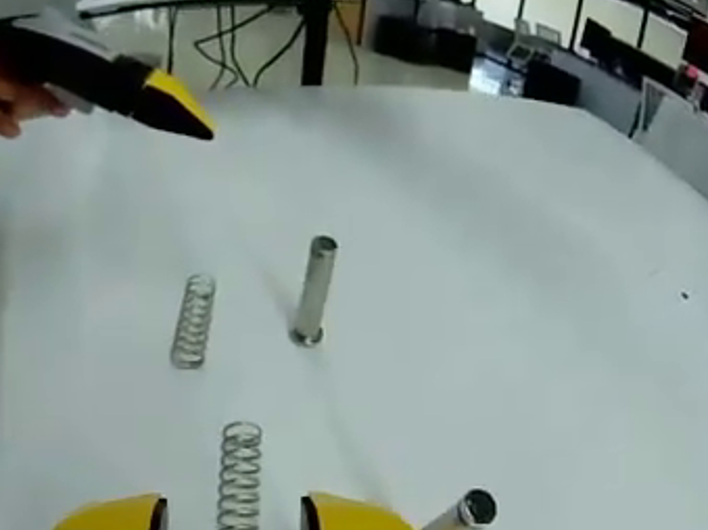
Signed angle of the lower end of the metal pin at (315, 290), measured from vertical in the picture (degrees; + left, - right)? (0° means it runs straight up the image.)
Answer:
13
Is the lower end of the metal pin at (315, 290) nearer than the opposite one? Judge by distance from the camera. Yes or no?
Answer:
No.
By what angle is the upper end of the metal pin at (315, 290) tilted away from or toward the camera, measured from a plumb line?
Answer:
1 degree toward.
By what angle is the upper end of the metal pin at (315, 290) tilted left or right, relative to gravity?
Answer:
1 degree right.
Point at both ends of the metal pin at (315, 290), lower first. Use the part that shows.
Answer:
(301, 344) and (327, 236)
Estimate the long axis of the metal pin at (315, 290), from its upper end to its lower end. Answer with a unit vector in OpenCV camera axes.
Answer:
(-0.23, 0.77, 0.60)
